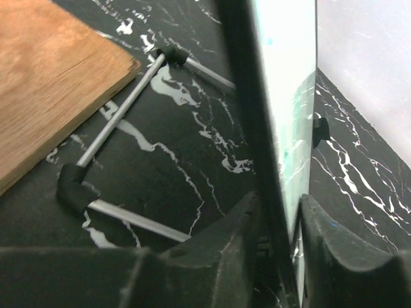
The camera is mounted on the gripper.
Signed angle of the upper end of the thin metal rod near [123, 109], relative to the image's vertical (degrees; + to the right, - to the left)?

37

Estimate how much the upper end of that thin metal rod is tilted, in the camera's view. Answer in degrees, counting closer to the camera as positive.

-43

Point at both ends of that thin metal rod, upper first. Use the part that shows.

[164, 55] and [79, 166]

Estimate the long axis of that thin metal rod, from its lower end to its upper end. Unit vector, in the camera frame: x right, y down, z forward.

(0.27, -0.71, 0.65)

